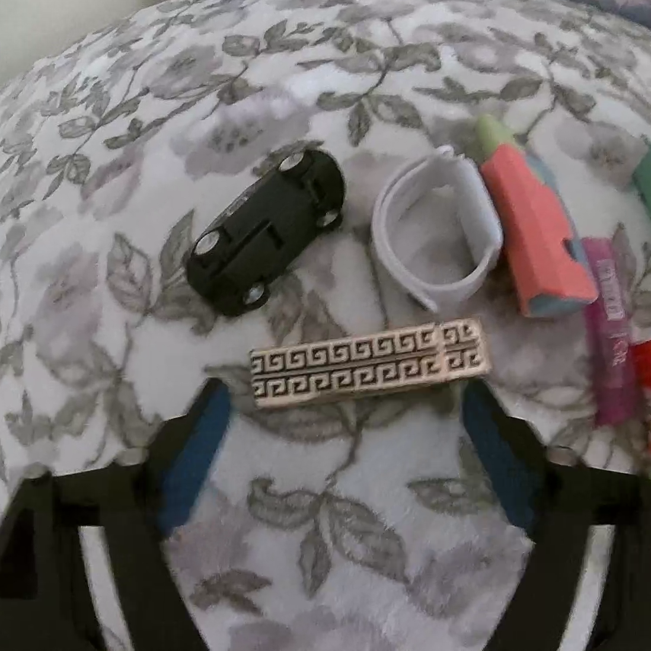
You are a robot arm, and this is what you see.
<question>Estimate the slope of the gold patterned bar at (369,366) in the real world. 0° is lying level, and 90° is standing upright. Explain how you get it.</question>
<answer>Ends: right (485,341); left (251,384)
Axis, left to right (right, down, forward): [0.98, -0.18, -0.13]
Up: [-0.12, -0.27, -0.96]
Result: 3 degrees.</answer>
